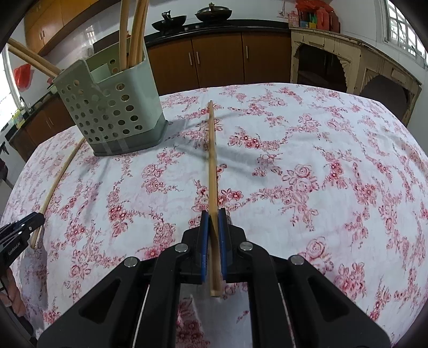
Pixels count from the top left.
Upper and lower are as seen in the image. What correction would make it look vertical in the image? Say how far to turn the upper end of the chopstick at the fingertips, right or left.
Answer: turn it right by 1 degree
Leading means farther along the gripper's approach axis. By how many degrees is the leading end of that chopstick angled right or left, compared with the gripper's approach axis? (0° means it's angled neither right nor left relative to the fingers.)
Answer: left by 1 degree
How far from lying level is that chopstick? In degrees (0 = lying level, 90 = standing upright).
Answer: 2 degrees
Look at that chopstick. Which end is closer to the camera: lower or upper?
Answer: lower
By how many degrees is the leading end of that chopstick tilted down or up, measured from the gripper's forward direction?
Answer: up by 33 degrees
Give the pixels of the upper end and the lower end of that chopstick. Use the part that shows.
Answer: (211,100) and (215,296)
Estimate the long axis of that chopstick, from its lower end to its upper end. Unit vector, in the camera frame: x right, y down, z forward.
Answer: [-0.02, -0.74, 0.67]
